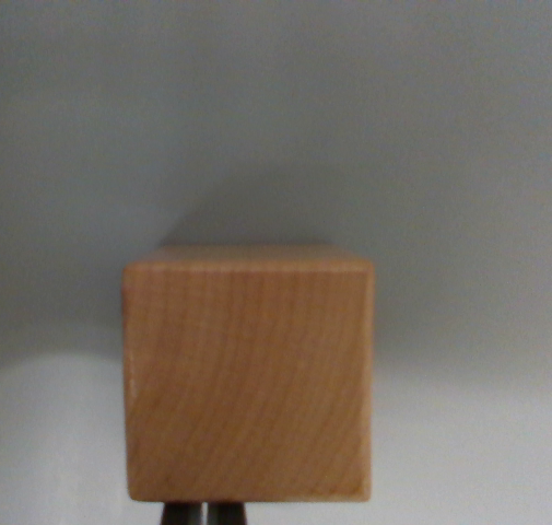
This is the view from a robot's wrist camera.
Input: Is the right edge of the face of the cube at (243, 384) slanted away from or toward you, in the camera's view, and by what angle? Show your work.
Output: Normal (right, down, forward): x=0.08, y=0.11, z=-0.99
Result: 2° away
